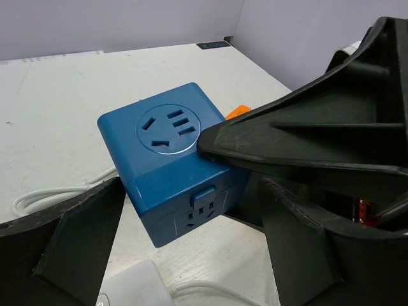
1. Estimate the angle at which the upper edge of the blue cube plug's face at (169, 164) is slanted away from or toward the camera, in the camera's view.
30 degrees away from the camera.
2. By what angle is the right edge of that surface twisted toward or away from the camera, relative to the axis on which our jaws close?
2 degrees away from the camera.
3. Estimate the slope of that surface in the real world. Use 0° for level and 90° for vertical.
14 degrees.
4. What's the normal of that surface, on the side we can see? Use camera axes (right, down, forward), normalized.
[0.05, -0.54, -0.84]
